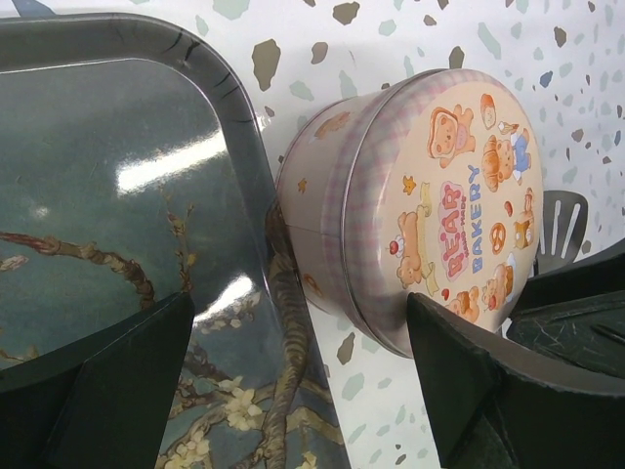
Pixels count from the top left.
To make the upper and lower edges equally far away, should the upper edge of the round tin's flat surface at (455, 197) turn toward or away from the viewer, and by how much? Turn it 3 degrees away from the viewer.
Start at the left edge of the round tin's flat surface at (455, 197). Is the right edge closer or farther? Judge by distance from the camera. Farther.
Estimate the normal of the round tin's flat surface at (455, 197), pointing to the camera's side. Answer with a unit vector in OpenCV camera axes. (0.52, 0.10, -0.85)
